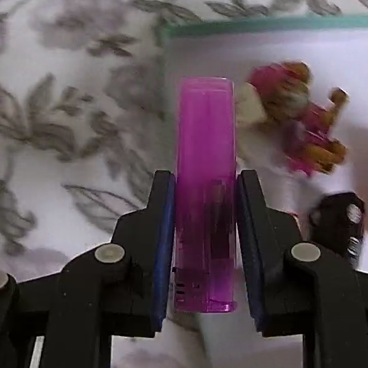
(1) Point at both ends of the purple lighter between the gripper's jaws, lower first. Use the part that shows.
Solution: (203, 313) and (207, 77)
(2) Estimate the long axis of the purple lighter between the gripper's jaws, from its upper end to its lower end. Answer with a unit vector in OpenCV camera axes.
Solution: [-0.03, 0.99, -0.12]
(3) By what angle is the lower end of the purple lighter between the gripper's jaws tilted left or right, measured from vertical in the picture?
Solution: left by 1 degree
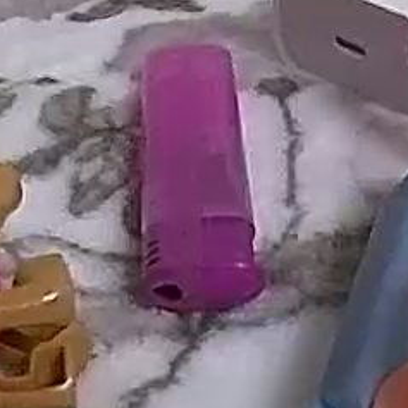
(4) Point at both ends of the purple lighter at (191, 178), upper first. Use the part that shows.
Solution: (182, 42) and (201, 316)
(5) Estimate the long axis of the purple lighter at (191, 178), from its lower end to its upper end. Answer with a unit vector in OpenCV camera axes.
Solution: [-0.05, -0.63, 0.77]
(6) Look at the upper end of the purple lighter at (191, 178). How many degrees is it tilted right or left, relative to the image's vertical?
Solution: left by 4 degrees
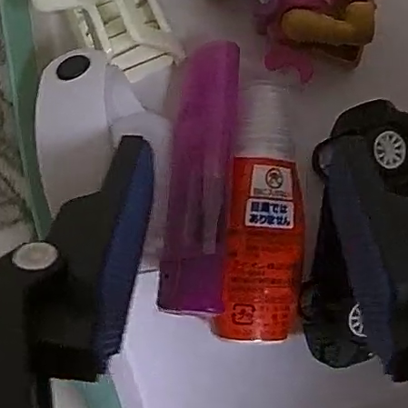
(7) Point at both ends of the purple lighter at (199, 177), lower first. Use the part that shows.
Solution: (187, 314) and (213, 40)
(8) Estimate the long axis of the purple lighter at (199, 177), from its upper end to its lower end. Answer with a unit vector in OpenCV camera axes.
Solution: [-0.09, 0.96, -0.26]
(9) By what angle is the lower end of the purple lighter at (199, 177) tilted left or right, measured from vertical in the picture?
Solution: left by 6 degrees
